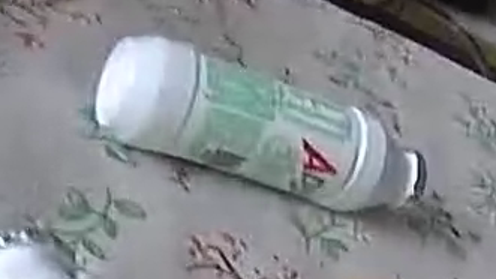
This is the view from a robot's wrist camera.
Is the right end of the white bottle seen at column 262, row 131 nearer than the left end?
no
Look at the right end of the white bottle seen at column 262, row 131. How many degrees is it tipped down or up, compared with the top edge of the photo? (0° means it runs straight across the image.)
down by 20 deg
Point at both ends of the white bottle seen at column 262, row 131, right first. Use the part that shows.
column 420, row 194 and column 100, row 78
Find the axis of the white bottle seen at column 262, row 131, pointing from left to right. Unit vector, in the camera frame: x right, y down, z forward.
x=0.86, y=0.30, z=0.41
